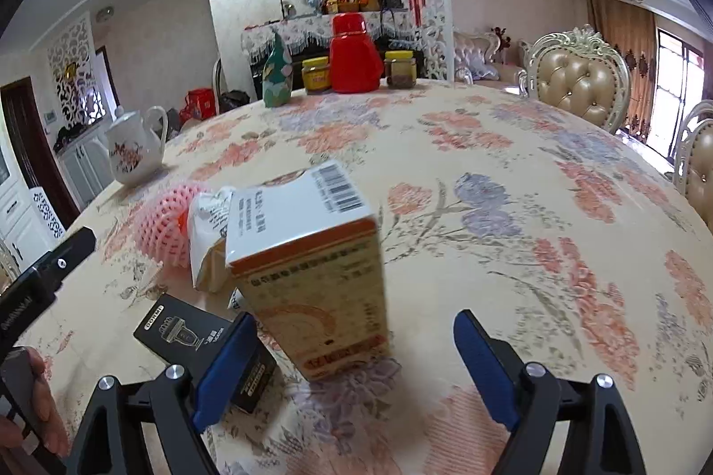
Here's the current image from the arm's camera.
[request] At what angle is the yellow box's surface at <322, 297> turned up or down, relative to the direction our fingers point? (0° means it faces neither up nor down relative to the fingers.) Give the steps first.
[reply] Normal (right, down, forward): x=0.32, y=0.57, z=-0.75
Fingers: x=0.00, y=-0.24, z=0.97
Result: down by 23°
